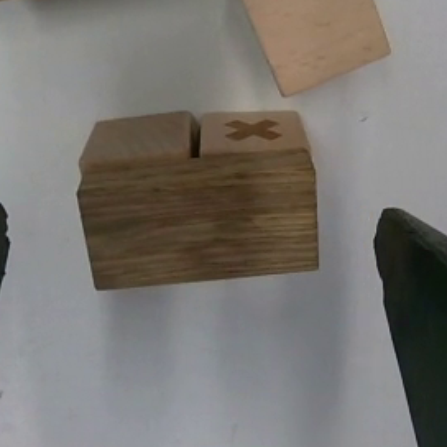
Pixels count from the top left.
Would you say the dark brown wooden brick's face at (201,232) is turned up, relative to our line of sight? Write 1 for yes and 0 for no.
0

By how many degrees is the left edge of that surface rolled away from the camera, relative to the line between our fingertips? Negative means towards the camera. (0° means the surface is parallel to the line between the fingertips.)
-2

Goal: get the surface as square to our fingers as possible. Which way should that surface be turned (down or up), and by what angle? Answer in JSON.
{"turn": "down", "degrees": 29}

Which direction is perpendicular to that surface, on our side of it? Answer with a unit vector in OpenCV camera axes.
(0.03, 0.48, -0.87)

